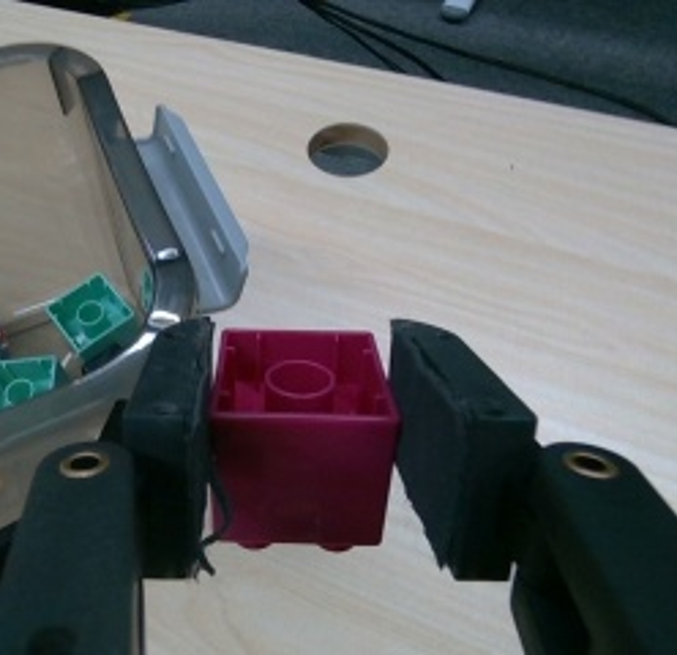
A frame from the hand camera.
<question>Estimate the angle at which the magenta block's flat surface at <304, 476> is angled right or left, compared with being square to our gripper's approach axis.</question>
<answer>Left by 1 degree.</answer>
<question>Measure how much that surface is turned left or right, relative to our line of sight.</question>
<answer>Right by 5 degrees.</answer>
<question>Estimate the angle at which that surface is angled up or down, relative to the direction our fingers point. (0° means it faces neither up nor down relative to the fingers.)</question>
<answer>Down by 4 degrees.</answer>
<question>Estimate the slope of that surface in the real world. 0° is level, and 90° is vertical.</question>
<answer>56 degrees.</answer>
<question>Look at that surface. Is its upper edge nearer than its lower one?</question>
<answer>Yes.</answer>
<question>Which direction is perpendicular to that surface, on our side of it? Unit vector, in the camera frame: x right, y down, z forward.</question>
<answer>[0.12, 0.38, -0.92]</answer>
